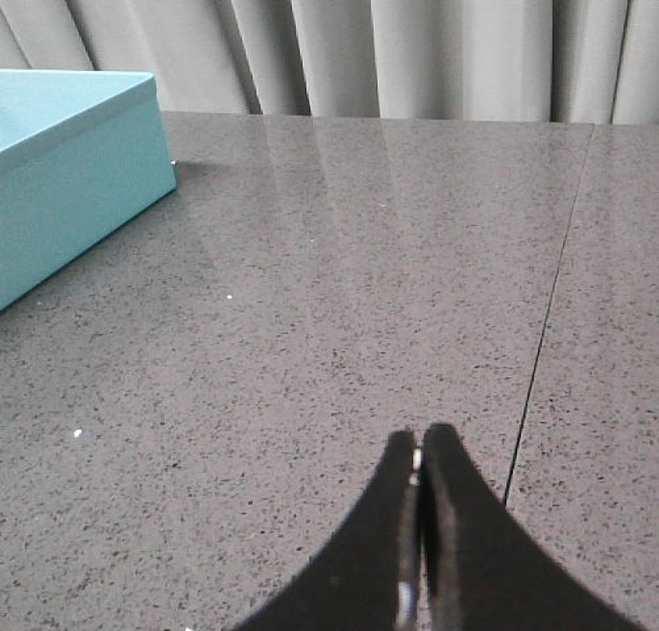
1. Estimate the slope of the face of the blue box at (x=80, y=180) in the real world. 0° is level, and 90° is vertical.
86°
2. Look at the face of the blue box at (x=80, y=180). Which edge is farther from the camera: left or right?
Right
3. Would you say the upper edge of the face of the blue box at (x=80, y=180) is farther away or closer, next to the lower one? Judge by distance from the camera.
Closer
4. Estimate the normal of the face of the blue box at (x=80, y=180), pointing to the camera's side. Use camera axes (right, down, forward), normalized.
[0.90, 0.20, -0.39]
